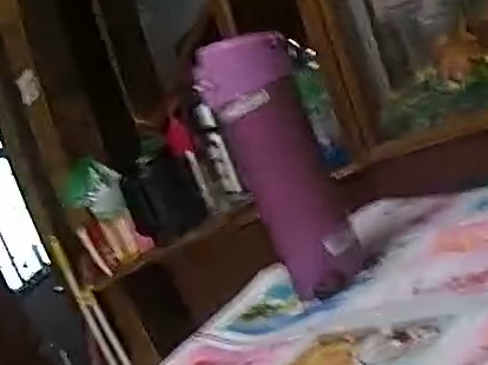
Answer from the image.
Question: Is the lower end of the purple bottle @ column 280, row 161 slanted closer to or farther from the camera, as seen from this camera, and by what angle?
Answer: 3 deg farther from the camera.

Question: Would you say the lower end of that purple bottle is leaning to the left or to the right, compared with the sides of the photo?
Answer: To the right.

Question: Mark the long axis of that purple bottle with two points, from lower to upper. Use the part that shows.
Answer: column 340, row 290 and column 228, row 33

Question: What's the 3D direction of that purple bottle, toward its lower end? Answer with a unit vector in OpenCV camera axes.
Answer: [0.47, 0.88, 0.04]

